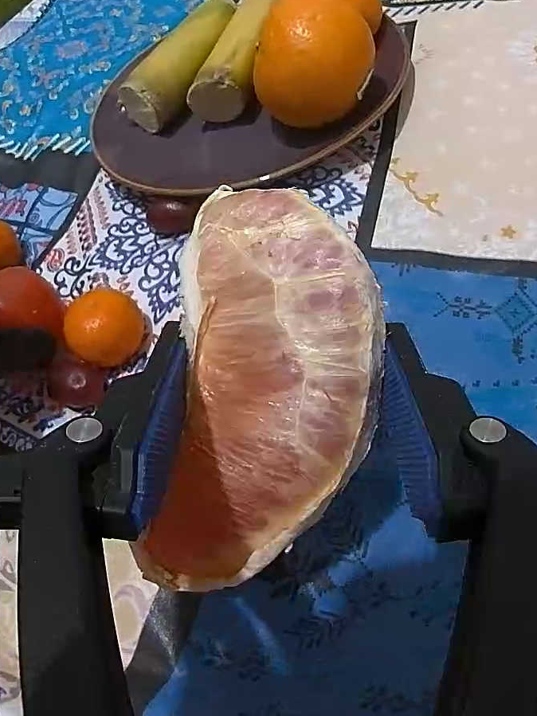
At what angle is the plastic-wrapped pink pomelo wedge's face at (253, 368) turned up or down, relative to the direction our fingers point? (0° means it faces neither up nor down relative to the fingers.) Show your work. Normal (right, down, forward): x=-0.13, y=-0.05, z=-0.99
Fingers: x=0.02, y=-0.52, z=0.86
Result: 34° up
